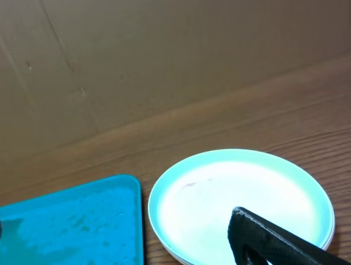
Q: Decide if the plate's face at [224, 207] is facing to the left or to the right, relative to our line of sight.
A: to the left
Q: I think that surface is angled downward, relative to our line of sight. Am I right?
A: no
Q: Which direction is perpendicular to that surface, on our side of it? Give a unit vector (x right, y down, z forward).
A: (-0.25, -0.82, -0.51)
